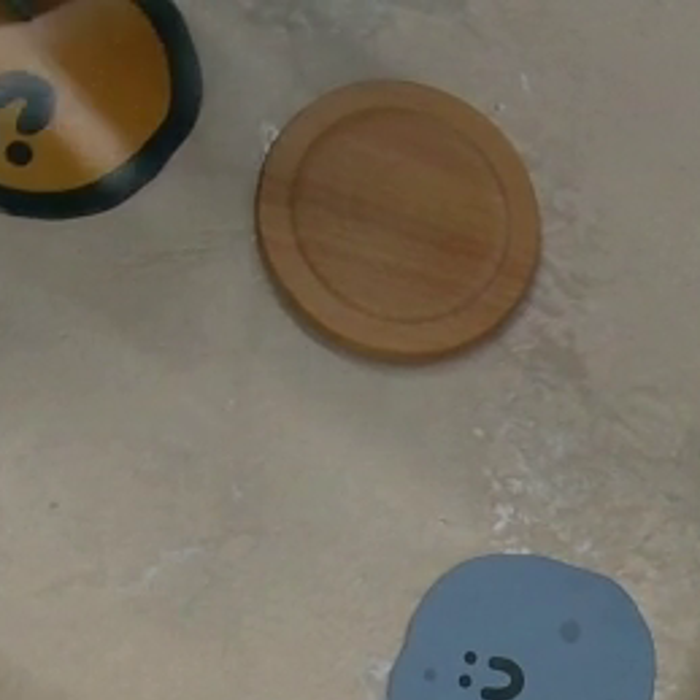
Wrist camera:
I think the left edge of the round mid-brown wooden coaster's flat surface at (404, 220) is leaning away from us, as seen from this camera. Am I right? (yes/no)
No

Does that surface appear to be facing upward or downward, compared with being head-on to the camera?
Upward

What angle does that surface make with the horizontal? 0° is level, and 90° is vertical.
0 deg

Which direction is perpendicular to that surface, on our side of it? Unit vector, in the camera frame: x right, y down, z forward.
x=0.09, y=-0.32, z=-0.94

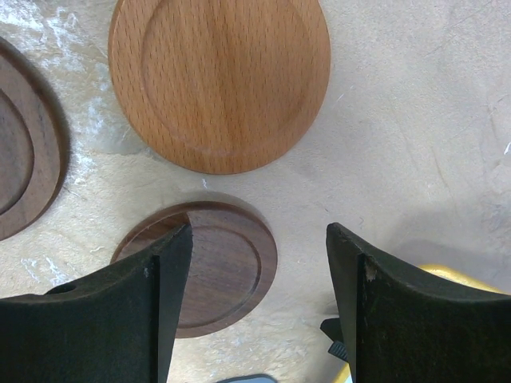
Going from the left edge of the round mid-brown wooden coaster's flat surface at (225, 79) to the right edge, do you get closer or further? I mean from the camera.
Further

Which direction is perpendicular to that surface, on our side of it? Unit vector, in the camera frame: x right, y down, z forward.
x=0.30, y=0.43, z=-0.85

